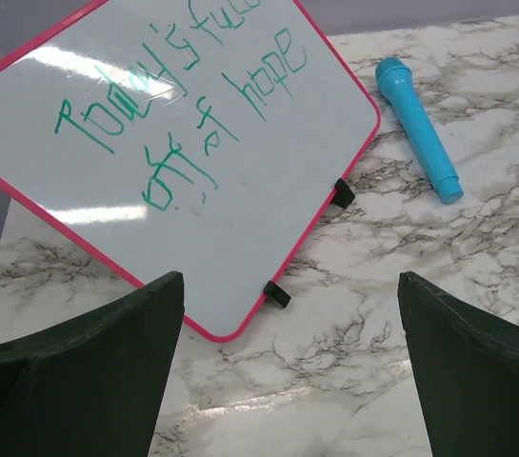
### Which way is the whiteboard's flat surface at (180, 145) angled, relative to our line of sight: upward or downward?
up

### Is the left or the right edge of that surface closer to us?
left

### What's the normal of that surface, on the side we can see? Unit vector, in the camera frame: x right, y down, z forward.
[0.45, -0.10, -0.89]

